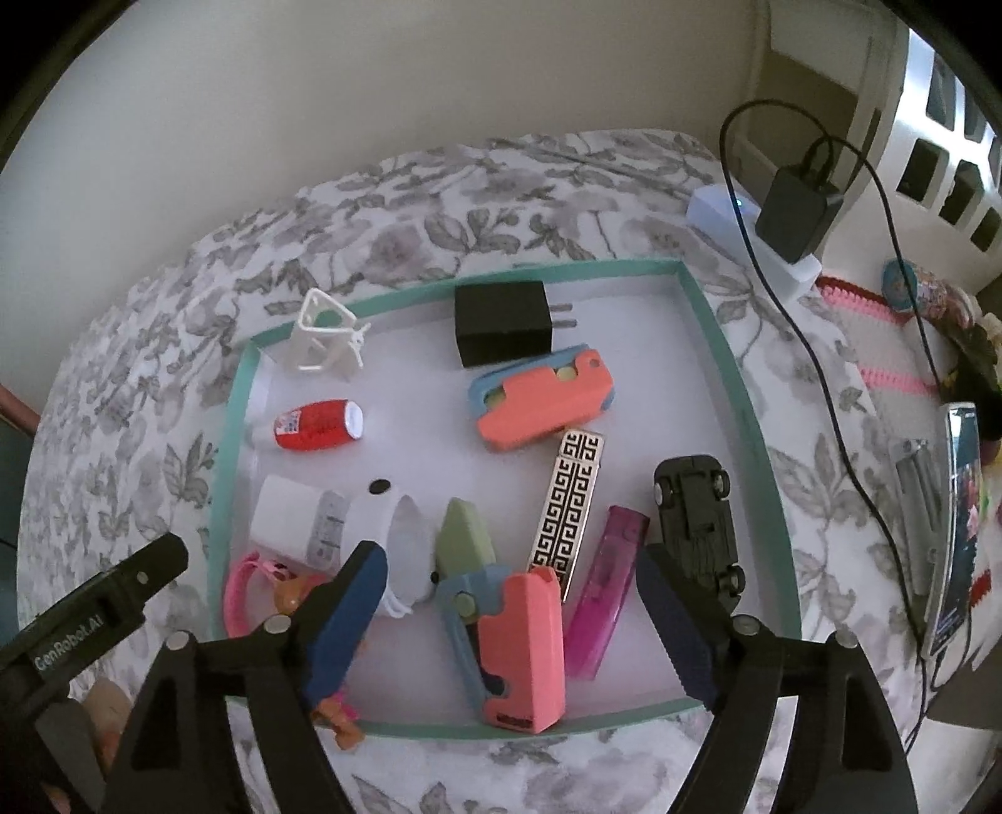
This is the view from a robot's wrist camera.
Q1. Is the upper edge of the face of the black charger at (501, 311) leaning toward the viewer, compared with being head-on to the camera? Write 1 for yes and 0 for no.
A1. 0

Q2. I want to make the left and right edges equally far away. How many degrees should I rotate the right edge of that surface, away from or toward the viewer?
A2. turn it 6° away from the viewer

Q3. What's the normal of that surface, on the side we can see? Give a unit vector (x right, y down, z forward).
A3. (-0.08, -0.45, -0.89)

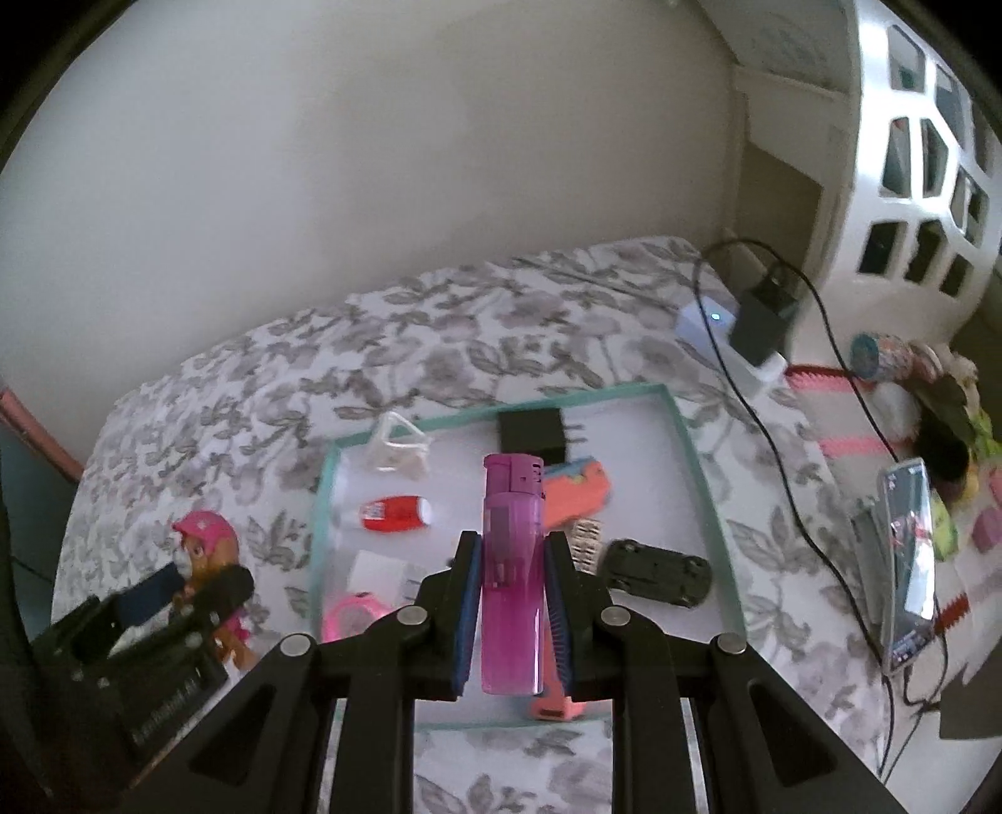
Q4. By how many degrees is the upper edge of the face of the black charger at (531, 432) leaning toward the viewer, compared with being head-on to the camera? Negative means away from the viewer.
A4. -34

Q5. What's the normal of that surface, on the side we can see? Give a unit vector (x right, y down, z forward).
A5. (-0.13, -0.61, -0.78)

